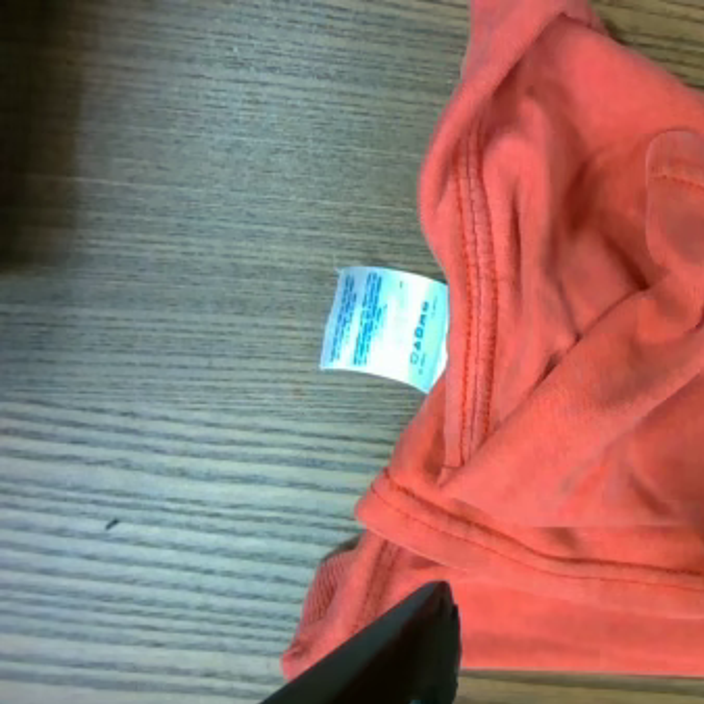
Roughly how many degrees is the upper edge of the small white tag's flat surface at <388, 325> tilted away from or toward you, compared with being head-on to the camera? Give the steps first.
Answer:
Normal (right, down, forward): [-0.34, 0.24, -0.91]
Result: 12° toward me
